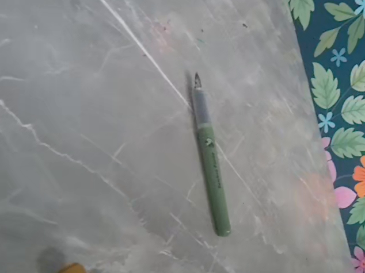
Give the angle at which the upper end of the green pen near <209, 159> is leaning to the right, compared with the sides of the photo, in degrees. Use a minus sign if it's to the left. -11
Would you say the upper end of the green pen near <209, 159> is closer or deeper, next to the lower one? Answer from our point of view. Deeper.
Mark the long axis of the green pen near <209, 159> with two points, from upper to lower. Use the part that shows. <193, 74> and <224, 236>
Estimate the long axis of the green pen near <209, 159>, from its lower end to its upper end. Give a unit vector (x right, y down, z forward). x=-0.13, y=-0.91, z=0.39
